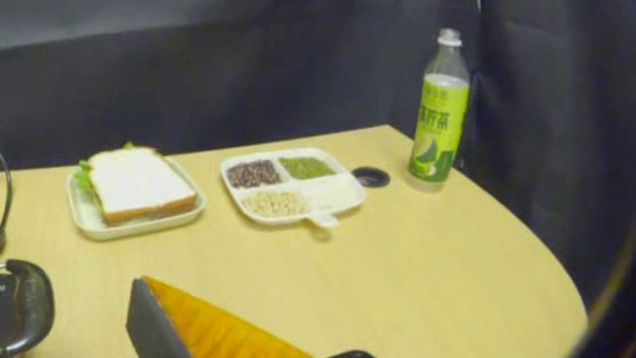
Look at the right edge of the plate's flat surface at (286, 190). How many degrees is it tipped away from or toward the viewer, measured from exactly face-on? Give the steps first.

Normal (right, down, forward): [0.09, -0.86, -0.50]
Result: away by 7 degrees

